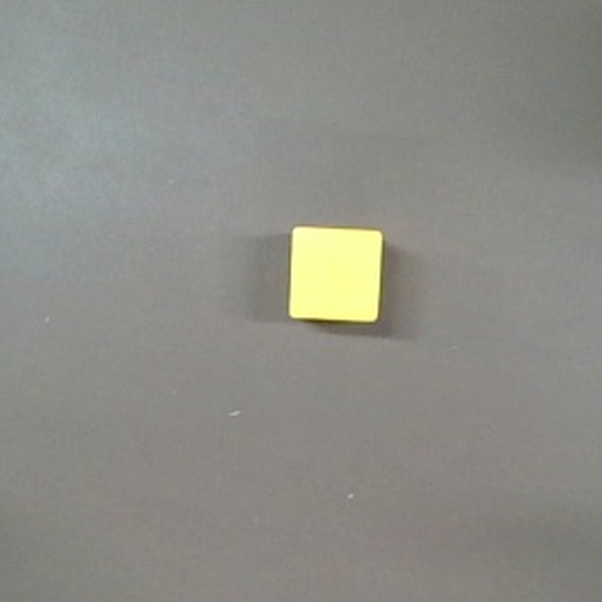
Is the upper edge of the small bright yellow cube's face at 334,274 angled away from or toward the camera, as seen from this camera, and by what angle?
2° away
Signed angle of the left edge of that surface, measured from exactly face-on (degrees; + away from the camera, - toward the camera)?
-3
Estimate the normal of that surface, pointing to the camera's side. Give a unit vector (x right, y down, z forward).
(0.01, 0.00, -1.00)
